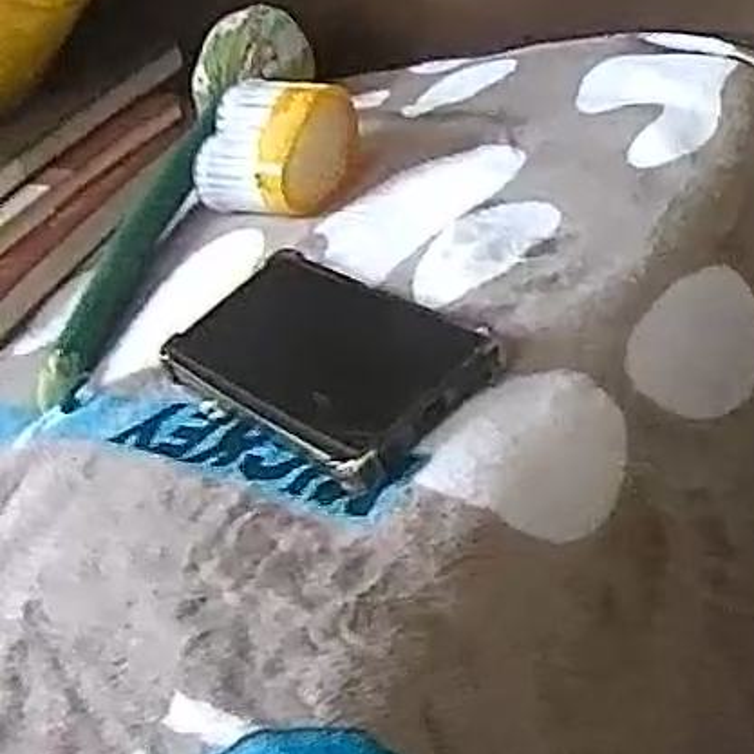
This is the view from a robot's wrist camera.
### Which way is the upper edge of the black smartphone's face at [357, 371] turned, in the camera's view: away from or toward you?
away from me

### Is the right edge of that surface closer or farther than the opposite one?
closer

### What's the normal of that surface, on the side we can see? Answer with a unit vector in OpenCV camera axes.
x=-0.38, y=-0.79, z=-0.49

